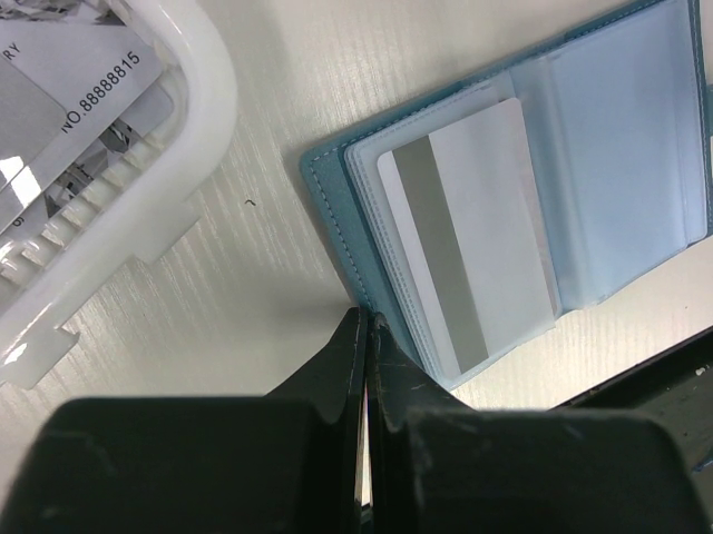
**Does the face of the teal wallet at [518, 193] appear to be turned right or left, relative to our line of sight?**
Right.

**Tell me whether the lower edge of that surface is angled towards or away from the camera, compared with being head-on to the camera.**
Away.

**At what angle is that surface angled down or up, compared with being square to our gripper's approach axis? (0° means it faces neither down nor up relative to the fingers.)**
34 deg up.

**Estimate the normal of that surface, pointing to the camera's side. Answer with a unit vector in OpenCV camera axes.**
(0.30, 0.25, -0.92)

